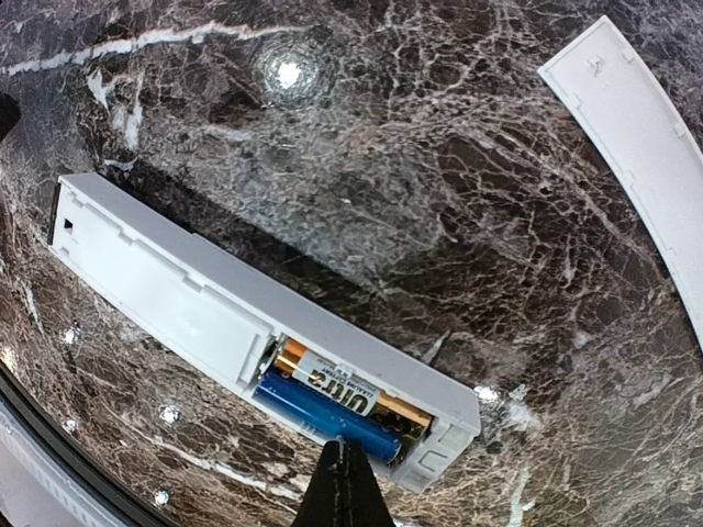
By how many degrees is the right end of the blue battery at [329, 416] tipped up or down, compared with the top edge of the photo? 27 degrees down.
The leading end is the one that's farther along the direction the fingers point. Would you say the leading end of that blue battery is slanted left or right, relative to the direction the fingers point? Left.
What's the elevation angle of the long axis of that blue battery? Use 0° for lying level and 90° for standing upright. 1 degree.
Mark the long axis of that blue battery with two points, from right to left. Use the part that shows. [398, 449] and [261, 380]
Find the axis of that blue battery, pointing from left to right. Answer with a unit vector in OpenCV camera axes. x=0.90, y=0.42, z=-0.13
